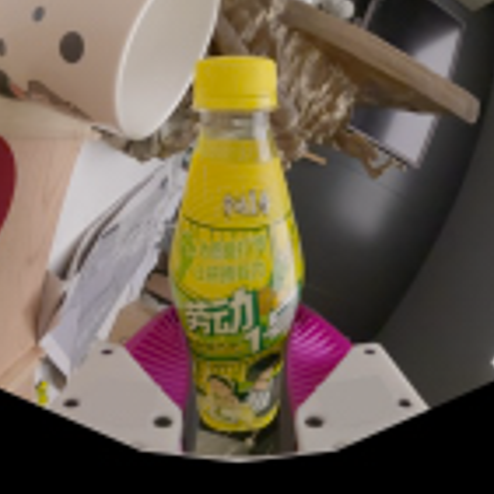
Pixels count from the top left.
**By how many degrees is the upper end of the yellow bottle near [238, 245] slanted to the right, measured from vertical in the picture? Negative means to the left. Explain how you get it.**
Ends: upper [239, 57]; lower [236, 429]
Result: 0

